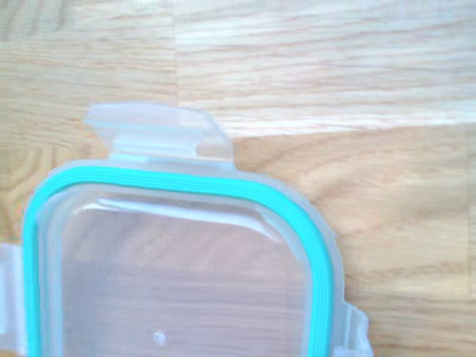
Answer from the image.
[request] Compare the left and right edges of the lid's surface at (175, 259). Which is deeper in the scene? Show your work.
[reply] Normal (right, down, forward): x=-0.45, y=0.06, z=-0.89
Result: left
